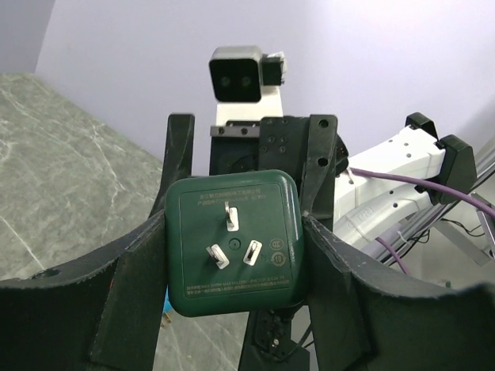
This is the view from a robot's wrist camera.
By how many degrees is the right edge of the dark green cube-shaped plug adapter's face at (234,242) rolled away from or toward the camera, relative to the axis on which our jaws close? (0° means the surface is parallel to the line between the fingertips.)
0°
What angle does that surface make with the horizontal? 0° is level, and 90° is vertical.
58°
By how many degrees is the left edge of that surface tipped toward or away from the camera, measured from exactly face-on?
4° away
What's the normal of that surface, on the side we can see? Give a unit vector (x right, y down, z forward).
x=-0.02, y=-0.21, z=-0.98
